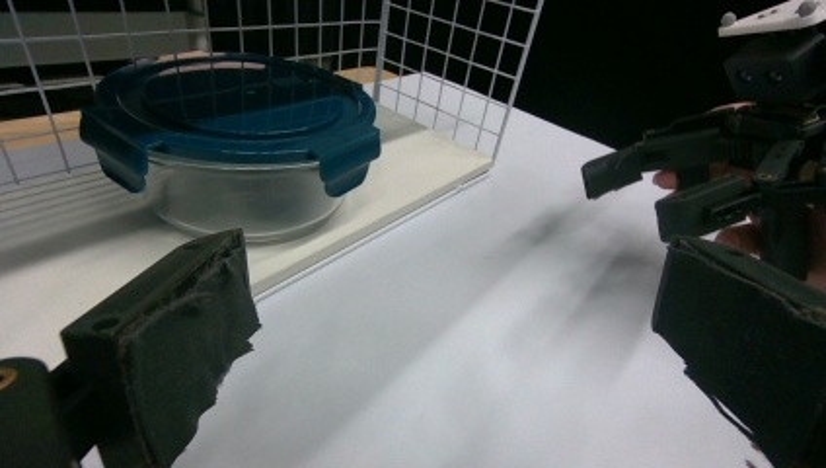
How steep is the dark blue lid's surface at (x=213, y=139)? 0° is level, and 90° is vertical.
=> 1 deg
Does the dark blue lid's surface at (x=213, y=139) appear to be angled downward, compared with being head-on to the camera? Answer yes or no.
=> no
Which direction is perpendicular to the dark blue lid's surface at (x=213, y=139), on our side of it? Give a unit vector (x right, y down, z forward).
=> x=0.16, y=-0.79, z=-0.59
